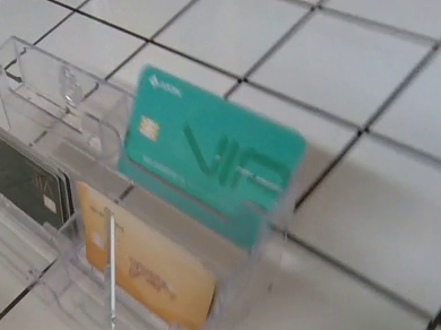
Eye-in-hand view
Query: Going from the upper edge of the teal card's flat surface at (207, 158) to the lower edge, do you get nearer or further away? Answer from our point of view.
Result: further away
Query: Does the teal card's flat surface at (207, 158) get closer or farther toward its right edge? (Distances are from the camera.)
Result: closer
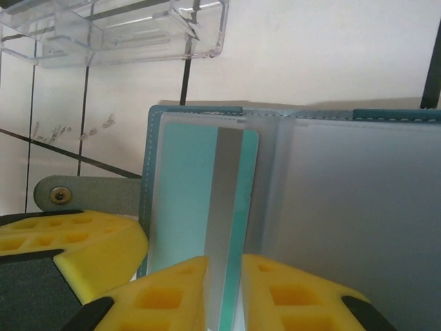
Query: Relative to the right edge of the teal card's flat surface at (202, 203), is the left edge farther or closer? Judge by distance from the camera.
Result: farther
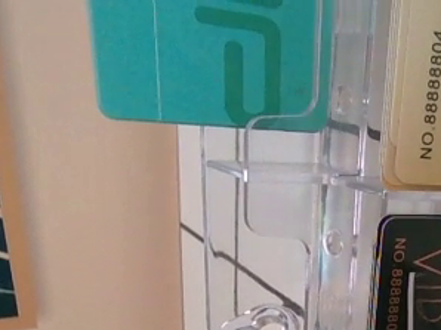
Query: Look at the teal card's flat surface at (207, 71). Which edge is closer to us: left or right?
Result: the left edge
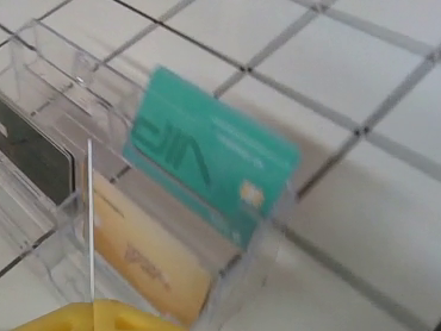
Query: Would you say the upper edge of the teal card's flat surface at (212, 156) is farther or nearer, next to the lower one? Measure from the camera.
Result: nearer
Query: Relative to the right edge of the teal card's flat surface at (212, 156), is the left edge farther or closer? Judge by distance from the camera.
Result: farther
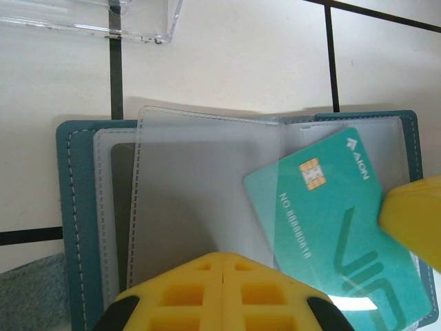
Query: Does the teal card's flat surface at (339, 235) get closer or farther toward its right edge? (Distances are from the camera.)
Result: farther
